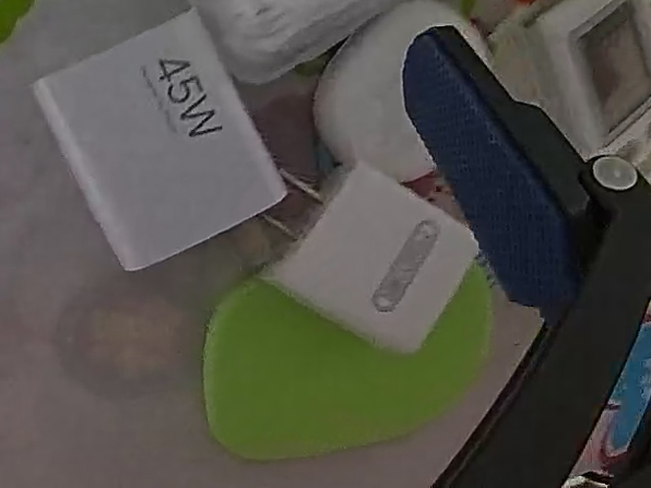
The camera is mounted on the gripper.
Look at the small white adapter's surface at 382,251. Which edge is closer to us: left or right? Left.
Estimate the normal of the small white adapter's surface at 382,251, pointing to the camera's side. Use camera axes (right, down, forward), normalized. x=0.31, y=-0.02, z=-0.95
